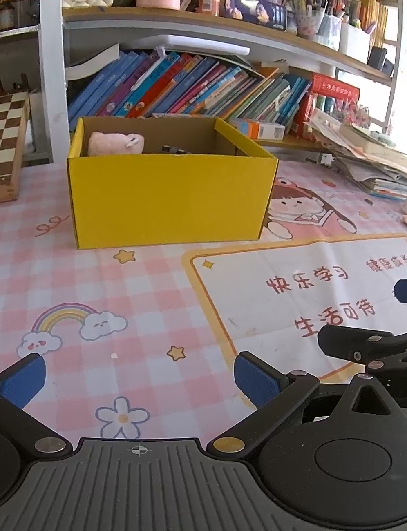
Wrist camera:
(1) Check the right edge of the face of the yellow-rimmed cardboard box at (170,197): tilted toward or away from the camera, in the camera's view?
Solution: away from the camera
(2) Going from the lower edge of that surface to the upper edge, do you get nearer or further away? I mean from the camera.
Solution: nearer
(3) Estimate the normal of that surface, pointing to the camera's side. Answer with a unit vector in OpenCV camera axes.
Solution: x=0.27, y=0.65, z=-0.71
